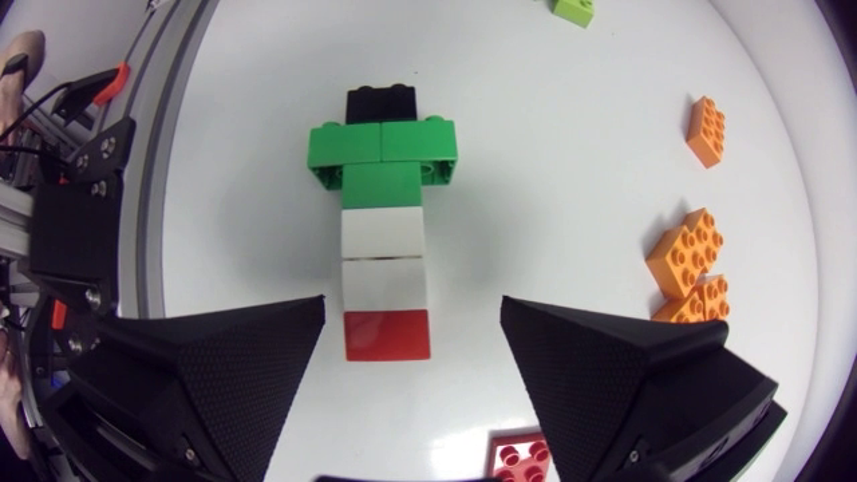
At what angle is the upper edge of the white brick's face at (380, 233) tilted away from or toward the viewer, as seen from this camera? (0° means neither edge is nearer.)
Away by 11°.
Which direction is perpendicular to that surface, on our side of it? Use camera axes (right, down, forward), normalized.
x=0.05, y=-0.17, z=-0.98
